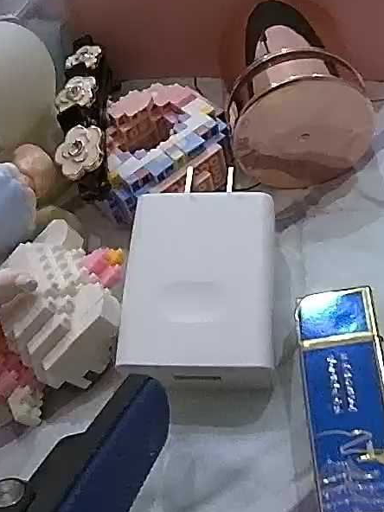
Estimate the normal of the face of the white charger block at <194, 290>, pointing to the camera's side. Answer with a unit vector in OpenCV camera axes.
x=-0.20, y=-0.52, z=-0.83

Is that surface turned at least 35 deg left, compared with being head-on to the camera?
no

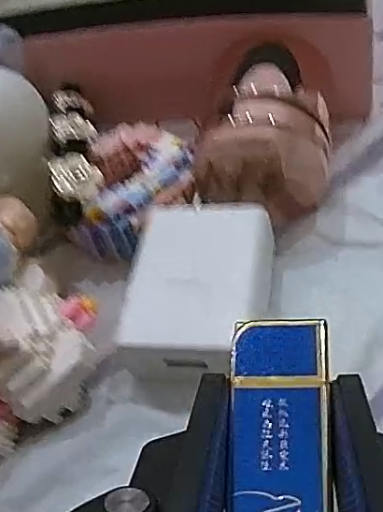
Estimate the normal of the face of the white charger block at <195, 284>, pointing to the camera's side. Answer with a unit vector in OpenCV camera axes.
x=-0.20, y=-0.61, z=-0.76

